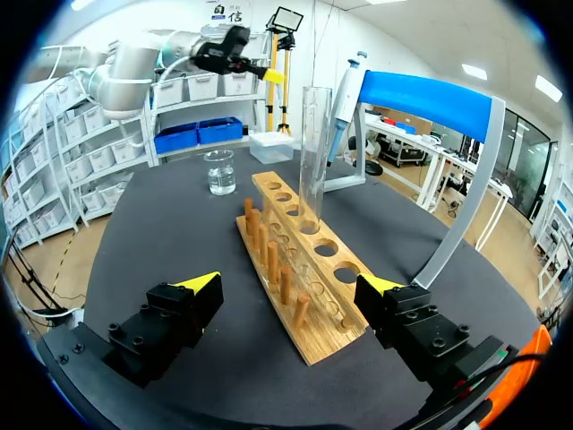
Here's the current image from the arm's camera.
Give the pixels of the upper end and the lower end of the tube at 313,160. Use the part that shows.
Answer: 316,87 and 308,233
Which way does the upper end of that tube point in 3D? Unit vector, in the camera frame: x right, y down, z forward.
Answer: (-0.01, -0.77, -0.64)
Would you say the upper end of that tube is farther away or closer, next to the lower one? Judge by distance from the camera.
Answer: Closer.
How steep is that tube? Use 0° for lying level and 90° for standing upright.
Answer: 86°.
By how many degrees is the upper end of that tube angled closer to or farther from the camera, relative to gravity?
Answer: 4° closer.
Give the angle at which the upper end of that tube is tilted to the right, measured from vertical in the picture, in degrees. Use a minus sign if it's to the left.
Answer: 3
